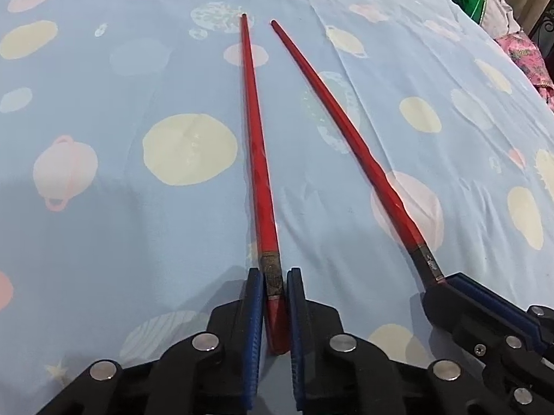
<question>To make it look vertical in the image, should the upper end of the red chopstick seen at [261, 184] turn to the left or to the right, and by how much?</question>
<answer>turn it 7° to the right</answer>
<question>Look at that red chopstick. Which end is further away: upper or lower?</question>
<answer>the upper end</answer>
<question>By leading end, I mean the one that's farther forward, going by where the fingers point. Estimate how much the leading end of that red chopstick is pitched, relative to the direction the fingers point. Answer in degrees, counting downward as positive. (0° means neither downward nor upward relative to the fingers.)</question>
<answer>-41</answer>
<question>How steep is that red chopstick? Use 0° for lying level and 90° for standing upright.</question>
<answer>1°</answer>
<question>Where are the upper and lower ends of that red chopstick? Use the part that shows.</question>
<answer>[243, 14] and [282, 354]</answer>
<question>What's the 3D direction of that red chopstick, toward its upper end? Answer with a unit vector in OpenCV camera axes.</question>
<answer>[-0.12, -0.86, 0.50]</answer>
